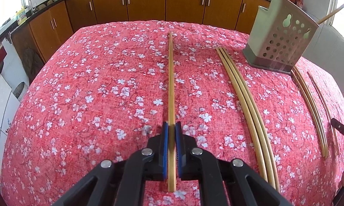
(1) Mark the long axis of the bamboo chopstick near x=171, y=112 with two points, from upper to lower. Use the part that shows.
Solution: x=170, y=32 and x=172, y=191
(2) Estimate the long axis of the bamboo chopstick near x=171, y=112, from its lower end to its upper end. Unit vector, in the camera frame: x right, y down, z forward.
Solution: x=-0.01, y=-0.82, z=0.57
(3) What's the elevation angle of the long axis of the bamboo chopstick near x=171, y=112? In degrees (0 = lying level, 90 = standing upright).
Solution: 1°
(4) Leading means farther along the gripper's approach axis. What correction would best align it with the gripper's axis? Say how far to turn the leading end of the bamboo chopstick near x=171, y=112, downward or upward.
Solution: turn it 36° down
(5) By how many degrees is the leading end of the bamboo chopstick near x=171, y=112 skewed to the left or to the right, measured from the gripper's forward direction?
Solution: 0°
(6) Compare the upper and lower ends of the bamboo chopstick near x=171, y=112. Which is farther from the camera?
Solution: upper
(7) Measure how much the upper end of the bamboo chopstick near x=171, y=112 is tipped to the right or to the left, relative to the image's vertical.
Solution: 0°
